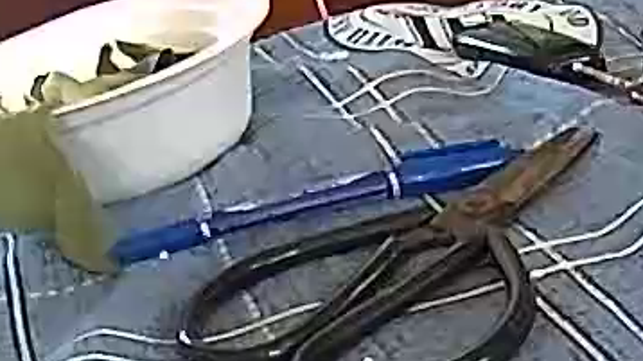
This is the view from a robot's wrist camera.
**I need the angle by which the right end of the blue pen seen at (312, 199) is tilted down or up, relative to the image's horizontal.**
up by 14°

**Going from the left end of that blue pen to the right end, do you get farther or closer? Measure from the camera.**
farther

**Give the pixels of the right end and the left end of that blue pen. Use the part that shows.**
(514, 156) and (112, 257)

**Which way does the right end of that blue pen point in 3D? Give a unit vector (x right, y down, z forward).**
[0.94, -0.29, 0.16]

